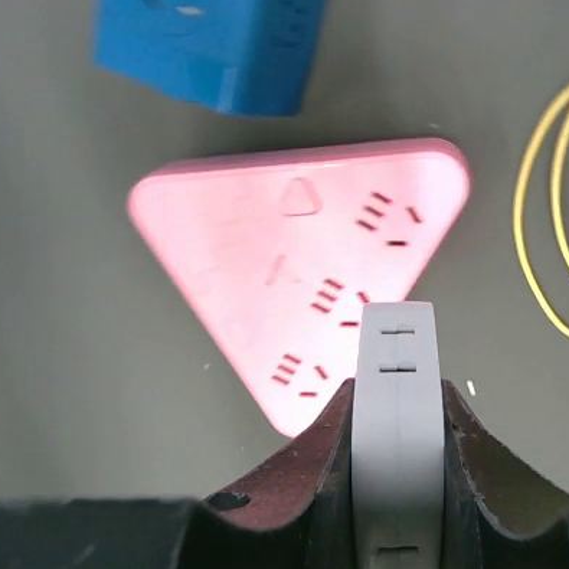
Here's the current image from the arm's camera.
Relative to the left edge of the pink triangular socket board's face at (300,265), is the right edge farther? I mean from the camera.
No.
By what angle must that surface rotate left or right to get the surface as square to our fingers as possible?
Turn it 3° right.
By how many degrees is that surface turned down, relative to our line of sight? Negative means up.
21
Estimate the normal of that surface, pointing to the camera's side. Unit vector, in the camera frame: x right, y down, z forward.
(-0.24, 0.38, -0.90)
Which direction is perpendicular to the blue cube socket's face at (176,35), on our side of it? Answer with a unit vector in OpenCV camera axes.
(-0.40, 0.27, -0.87)
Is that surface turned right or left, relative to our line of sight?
Left.
